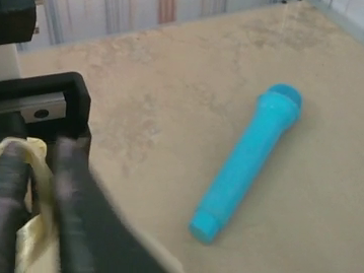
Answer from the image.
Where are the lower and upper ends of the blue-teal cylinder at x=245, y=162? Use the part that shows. x=196, y=237 and x=293, y=87
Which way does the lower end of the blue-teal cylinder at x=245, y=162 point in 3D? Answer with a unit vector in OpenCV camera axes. [-0.53, 0.67, -0.52]
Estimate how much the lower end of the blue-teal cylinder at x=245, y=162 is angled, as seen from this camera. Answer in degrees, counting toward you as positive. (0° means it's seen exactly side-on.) 34
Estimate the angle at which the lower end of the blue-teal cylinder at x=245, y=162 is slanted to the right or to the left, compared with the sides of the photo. Left by 33 deg
